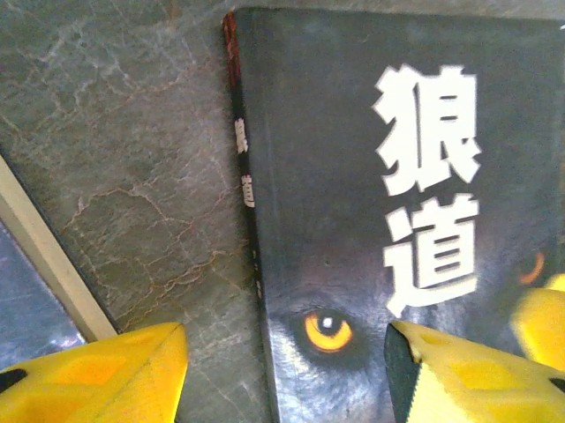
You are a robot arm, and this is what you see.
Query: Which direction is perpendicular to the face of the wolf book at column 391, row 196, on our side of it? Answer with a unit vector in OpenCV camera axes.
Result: (0.36, 0.12, -0.93)
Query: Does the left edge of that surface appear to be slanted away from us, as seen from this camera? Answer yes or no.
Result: no
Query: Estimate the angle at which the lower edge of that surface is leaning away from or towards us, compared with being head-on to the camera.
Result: 6 deg away
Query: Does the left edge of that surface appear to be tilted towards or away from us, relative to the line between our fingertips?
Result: towards
